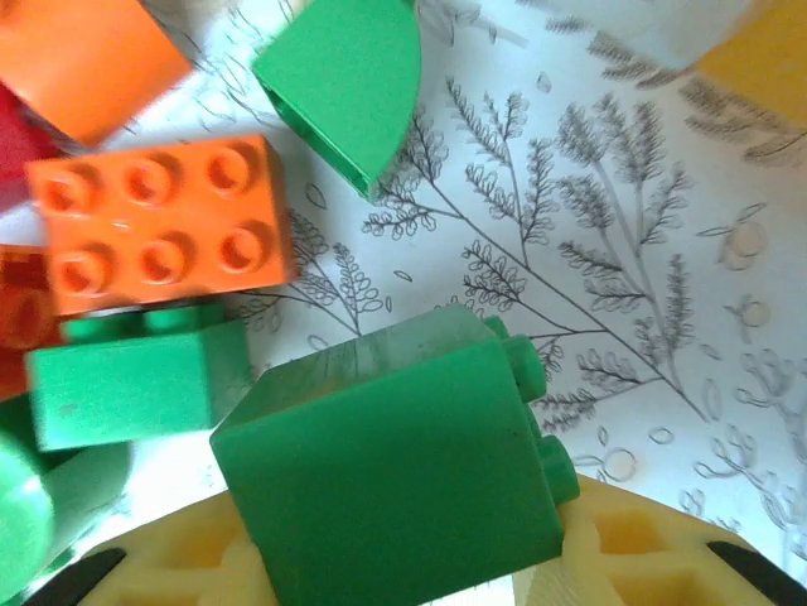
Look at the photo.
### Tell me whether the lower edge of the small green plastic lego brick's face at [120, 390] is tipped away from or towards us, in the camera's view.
Away.

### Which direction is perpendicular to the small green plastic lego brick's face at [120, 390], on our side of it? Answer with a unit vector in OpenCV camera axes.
(0.08, 0.07, -0.99)

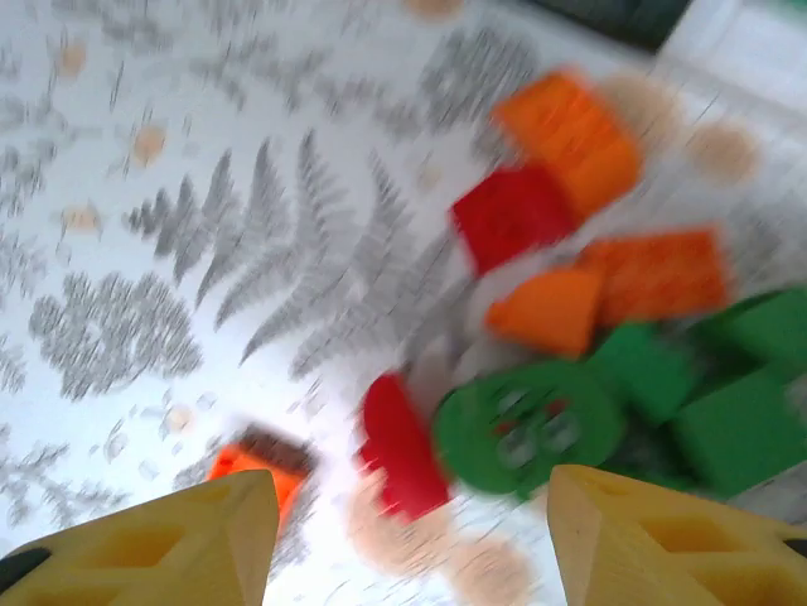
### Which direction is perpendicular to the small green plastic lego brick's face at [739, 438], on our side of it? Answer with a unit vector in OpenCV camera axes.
(-0.03, -0.15, -0.99)

